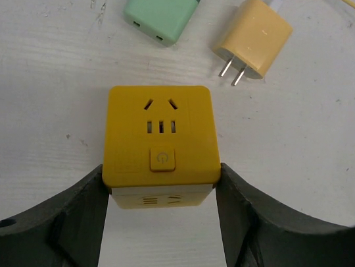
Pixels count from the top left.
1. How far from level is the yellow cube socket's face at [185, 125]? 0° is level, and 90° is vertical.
34 deg
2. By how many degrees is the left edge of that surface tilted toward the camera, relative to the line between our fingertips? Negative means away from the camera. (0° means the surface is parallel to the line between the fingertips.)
5
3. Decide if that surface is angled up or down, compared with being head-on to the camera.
Up
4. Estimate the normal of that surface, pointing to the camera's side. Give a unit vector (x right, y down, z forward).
(0.10, -0.38, -0.92)
